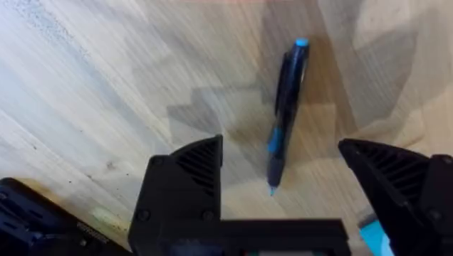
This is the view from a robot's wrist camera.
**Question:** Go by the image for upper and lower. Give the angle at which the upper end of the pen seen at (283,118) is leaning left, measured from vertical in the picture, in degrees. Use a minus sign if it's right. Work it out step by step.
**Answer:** Ends: upper (298,37); lower (270,195)
Result: -10

